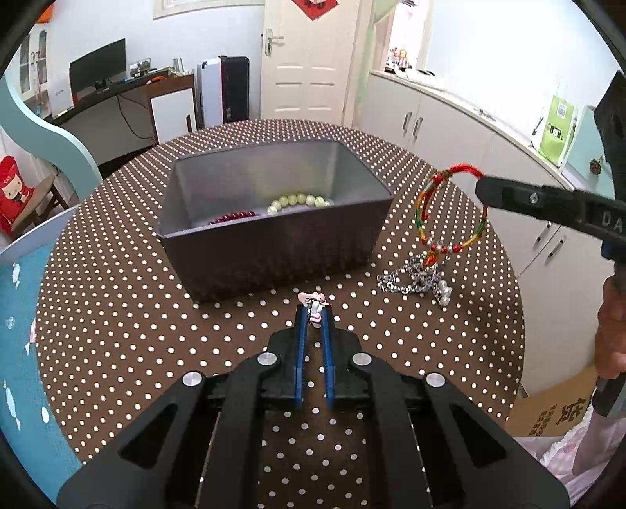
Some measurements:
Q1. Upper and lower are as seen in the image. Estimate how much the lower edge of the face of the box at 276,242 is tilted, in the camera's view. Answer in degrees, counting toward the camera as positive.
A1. -47

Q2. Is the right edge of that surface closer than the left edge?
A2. no

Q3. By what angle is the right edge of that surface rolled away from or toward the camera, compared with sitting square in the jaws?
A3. away from the camera by 20 degrees

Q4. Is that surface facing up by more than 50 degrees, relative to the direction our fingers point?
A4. no

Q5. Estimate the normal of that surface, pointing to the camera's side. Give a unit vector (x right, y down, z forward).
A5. x=0.34, y=0.73, z=-0.59

